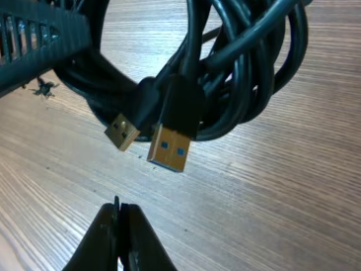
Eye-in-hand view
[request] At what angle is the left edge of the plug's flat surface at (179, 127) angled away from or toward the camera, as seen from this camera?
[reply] 29° toward
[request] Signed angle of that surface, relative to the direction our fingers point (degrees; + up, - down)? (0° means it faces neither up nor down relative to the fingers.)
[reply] 30
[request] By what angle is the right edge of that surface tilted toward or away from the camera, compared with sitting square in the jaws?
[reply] 19° away
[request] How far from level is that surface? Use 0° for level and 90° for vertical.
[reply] 59°
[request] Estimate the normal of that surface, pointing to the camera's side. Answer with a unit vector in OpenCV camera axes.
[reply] [0.49, 0.01, -0.87]
